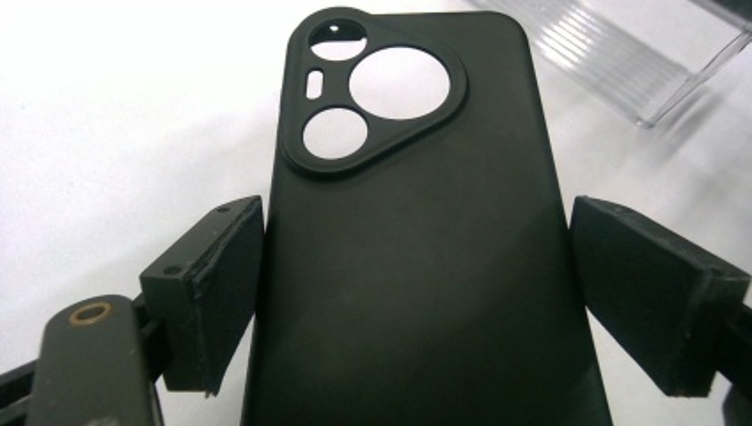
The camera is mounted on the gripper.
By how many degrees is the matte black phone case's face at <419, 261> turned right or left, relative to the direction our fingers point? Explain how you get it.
Normal (right, down, forward): (-0.01, -0.41, -0.91)
Fingers: (0.00, -0.30, 0.95)
Result: Left by 1 degree
